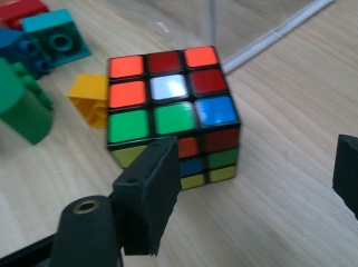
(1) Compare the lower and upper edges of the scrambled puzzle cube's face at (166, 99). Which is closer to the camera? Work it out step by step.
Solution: Normal (right, down, forward): x=-0.13, y=-0.49, z=-0.86
Result: lower
